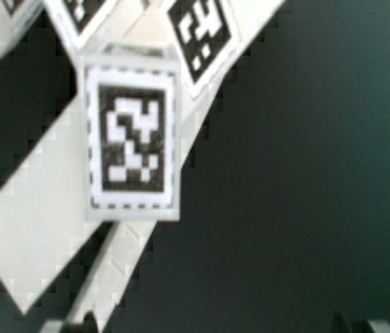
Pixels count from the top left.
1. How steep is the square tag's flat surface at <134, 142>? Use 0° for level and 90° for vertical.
1 degree.
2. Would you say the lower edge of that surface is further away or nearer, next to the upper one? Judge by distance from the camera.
Further away.
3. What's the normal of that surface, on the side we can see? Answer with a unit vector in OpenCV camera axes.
x=0.13, y=0.31, z=-0.94
